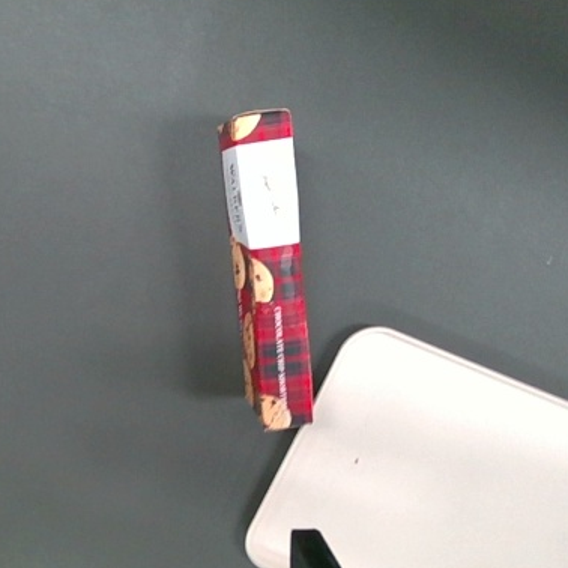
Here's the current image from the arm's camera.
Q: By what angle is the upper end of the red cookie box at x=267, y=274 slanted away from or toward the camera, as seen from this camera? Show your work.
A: Ends: upper x=250, y=112; lower x=283, y=429
Axis, lower to upper (right, down, forward): [-0.10, -0.98, -0.19]
Result: 10 degrees toward the camera
